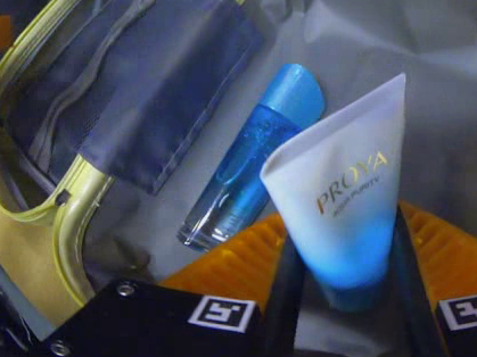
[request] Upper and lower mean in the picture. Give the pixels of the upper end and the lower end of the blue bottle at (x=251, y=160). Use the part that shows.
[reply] (x=306, y=68) and (x=198, y=251)
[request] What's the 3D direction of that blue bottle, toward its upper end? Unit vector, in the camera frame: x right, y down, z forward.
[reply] [0.46, -0.88, -0.07]
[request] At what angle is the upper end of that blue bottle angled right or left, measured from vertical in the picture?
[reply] right by 30 degrees
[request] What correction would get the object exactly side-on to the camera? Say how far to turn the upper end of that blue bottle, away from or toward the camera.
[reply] 0 degrees
